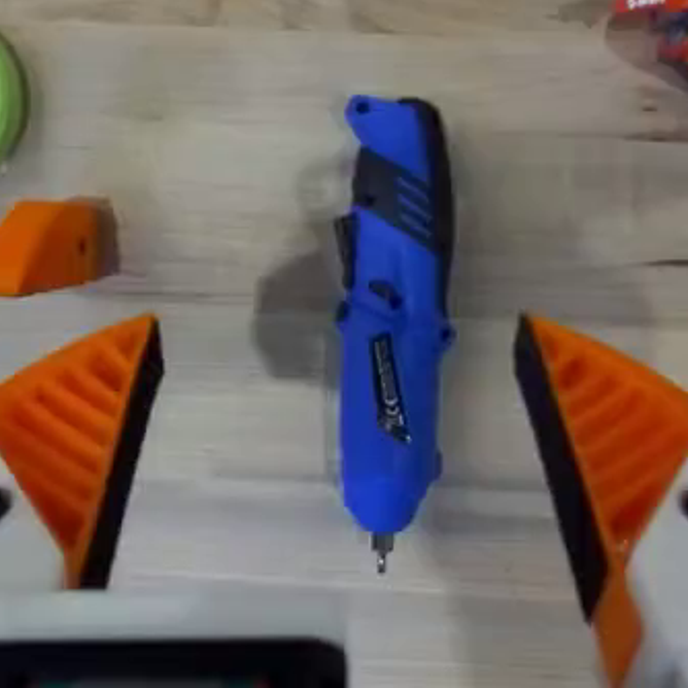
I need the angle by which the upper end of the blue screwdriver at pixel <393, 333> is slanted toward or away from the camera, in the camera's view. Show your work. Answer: Ends: upper <406, 98>; lower <380, 573>
Axis, lower to upper (right, down, forward): x=0.05, y=-0.99, z=-0.11
Result: 6° toward the camera
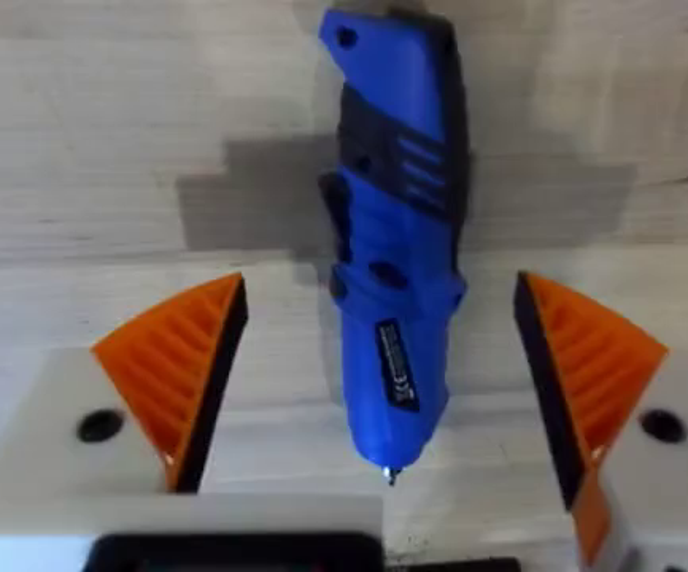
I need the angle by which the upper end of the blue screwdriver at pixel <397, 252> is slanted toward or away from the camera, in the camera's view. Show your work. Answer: Ends: upper <408, 10>; lower <387, 485>
Axis, lower to upper (right, down, forward): x=-0.01, y=-0.87, z=-0.49
Result: 31° toward the camera
